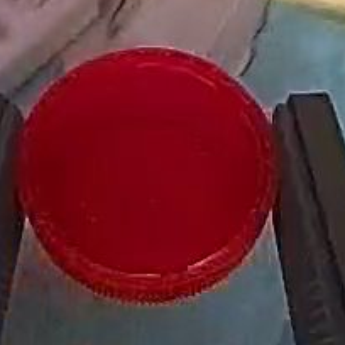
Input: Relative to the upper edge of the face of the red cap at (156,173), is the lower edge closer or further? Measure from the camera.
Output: Closer.
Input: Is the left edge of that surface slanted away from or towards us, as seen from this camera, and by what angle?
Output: Away by 4°.
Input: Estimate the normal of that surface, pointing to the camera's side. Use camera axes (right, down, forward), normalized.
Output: x=-0.05, y=-0.28, z=-0.96
